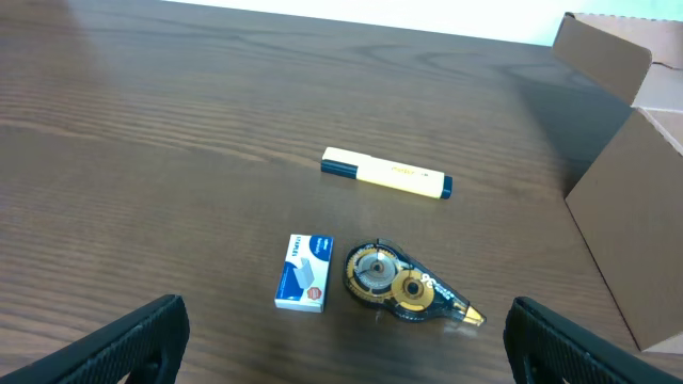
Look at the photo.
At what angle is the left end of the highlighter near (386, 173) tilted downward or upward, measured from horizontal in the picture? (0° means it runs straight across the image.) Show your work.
Ends: left (322, 158); right (452, 188)
Result: 13 degrees up
